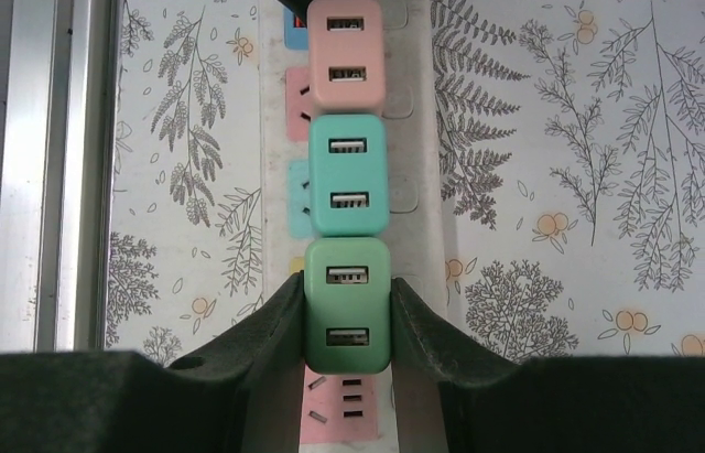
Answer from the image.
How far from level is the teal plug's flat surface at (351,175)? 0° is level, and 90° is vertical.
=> 5°.
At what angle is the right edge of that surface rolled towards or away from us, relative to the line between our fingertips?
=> 3° away.
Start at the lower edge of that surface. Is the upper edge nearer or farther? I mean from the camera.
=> Farther.
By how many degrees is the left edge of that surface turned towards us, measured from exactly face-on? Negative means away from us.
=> 2
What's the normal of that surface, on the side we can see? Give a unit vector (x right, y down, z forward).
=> [0.04, -0.19, -0.98]
